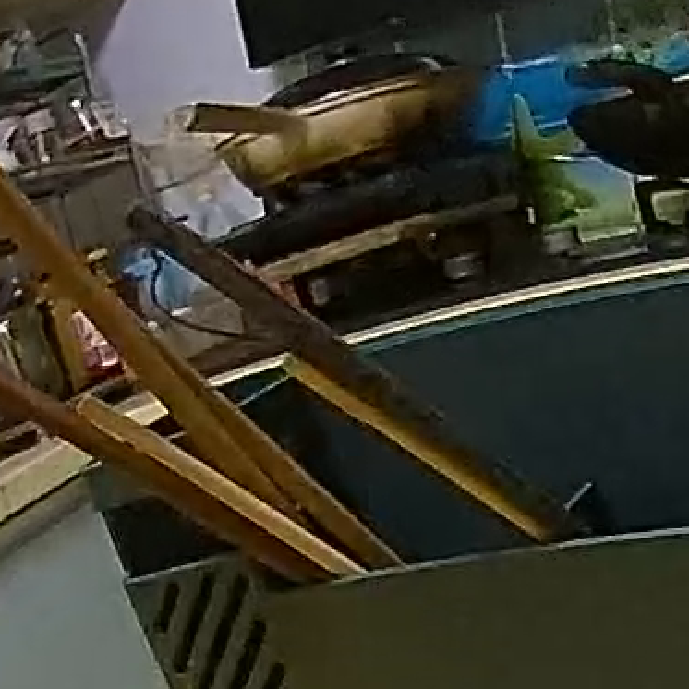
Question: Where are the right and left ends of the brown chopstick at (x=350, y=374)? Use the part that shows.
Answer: (x=567, y=550) and (x=133, y=210)

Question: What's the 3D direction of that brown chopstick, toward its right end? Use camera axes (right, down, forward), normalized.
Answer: [0.77, 0.64, -0.05]

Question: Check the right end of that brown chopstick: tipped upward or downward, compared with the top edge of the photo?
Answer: down

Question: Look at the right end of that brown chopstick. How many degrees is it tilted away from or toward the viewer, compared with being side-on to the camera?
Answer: 2° toward

